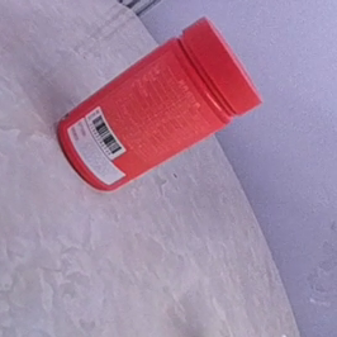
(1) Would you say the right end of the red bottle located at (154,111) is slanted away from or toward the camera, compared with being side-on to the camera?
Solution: Toward the camera.
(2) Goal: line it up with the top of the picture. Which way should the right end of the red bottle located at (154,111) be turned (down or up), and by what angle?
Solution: Turn it down by 34°.
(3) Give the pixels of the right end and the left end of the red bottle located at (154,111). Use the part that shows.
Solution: (236,56) and (73,167)
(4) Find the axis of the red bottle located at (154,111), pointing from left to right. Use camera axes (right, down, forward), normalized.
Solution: (0.82, -0.49, -0.29)
